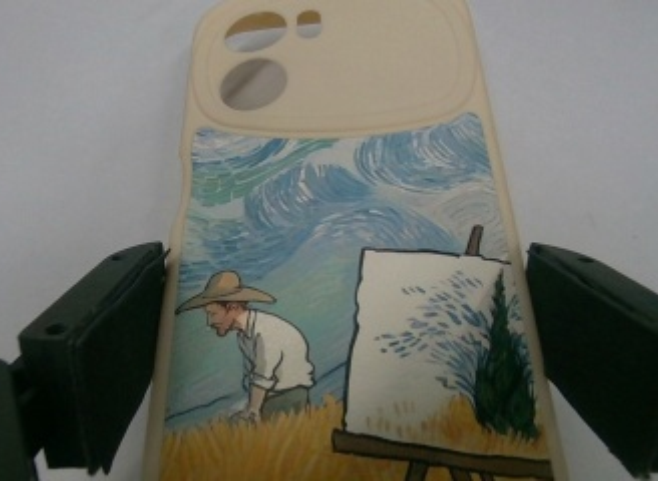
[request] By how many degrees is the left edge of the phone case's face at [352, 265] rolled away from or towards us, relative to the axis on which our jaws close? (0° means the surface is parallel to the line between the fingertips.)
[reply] Away by 4°
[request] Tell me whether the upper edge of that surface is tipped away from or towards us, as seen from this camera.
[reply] Away
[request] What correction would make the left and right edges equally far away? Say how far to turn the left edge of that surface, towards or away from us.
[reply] Turn it away from us by 3°
